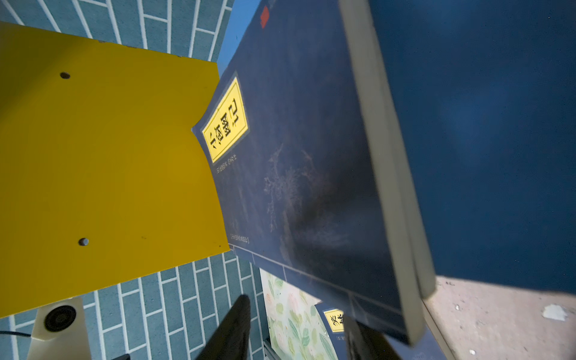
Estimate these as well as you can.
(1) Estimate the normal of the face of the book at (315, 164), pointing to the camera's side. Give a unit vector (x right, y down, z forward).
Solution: [-0.83, 0.16, -0.54]
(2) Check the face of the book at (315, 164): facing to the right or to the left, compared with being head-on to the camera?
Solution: Left.
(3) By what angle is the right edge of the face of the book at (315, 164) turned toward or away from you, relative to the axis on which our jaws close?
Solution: Toward by 55°.
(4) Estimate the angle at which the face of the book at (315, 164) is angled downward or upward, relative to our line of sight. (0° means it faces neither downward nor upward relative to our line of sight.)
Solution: Down by 10°.
